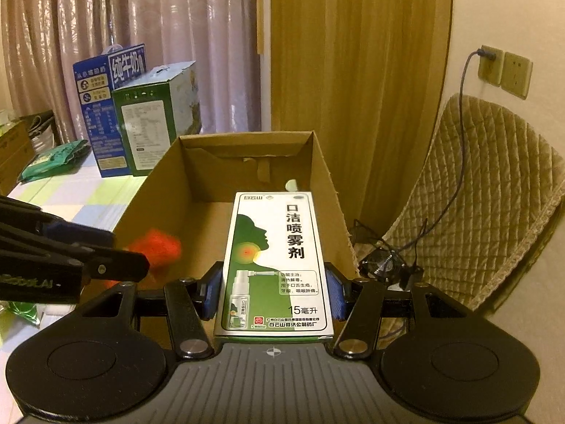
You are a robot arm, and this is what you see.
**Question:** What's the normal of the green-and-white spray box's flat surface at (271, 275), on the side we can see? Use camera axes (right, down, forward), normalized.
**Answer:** (0.04, -0.77, -0.64)

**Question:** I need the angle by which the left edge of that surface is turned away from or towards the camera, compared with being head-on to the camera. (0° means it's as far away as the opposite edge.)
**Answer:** 1 degree towards the camera

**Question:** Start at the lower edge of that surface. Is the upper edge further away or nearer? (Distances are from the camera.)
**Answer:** Further away

